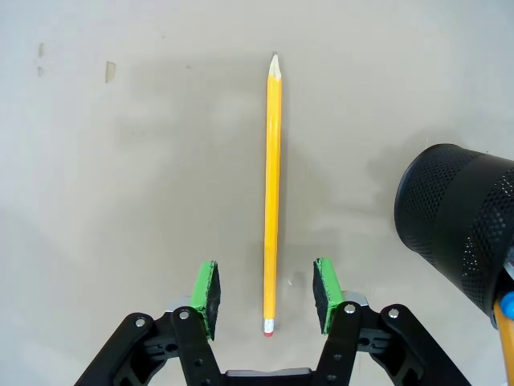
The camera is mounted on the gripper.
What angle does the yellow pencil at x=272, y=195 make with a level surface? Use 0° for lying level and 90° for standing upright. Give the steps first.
Ends: upper x=274, y=53; lower x=267, y=336
Axis, lower to upper (right, down, forward): x=0.01, y=-0.97, z=-0.25
Up: x=0.06, y=0.26, z=-0.97
Result: 0°

